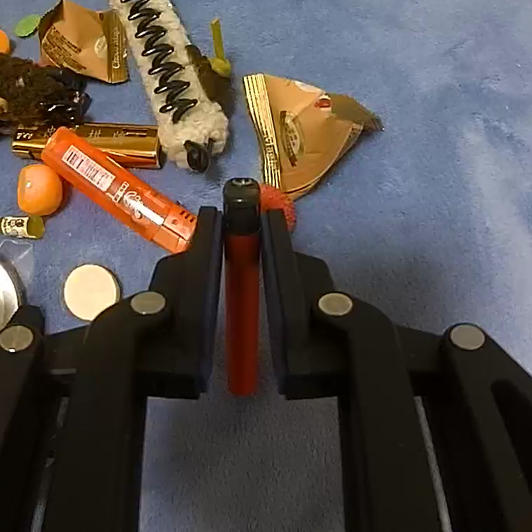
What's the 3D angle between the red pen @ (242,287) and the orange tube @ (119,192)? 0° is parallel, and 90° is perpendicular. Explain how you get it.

Ends: lower (241,395); upper (244,178)
Axis, upper to lower (right, down, forward): x=-0.02, y=0.90, z=0.44
Other ends: right (189,242); left (50,137)
Other axis, left to right: x=0.84, y=0.54, z=0.05
Result: 61 degrees

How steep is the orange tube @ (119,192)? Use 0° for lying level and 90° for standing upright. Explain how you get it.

Ends: right (189,242); left (50,137)
Axis, left to right (right, down, forward): x=0.84, y=0.54, z=0.05
Up: x=-0.05, y=-0.25, z=-0.97
Result: 13 degrees

